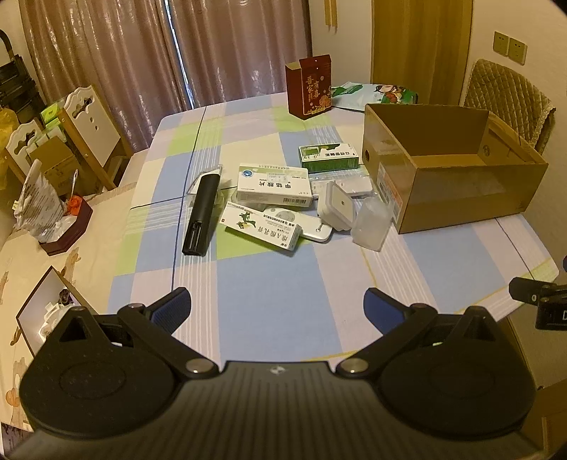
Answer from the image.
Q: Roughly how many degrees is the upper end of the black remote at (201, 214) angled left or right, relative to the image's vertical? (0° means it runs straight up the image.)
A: 12 degrees right
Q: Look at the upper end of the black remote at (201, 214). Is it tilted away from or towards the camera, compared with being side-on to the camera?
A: away from the camera
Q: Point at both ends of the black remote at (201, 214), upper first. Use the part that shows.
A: (211, 172) and (192, 257)
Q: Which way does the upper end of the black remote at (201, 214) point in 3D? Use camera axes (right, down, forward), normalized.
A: (0.06, -0.91, 0.42)
